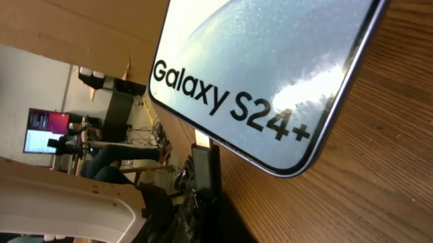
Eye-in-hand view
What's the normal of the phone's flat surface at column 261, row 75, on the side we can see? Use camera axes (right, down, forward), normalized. [-0.58, -0.06, -0.81]
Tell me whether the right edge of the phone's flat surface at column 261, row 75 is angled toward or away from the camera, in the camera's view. Toward the camera
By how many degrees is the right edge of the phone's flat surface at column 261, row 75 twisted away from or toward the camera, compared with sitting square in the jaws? Toward the camera by 36°
